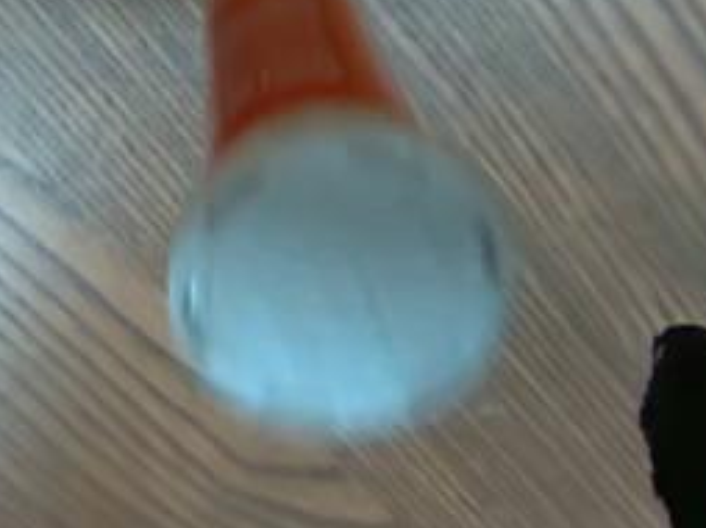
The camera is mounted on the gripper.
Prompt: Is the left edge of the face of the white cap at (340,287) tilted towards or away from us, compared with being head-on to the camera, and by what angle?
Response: 12 degrees towards

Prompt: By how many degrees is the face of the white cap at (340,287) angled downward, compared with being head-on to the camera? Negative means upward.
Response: 31

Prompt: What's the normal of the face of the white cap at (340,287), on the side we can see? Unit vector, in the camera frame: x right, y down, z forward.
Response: [0.19, 0.49, -0.85]

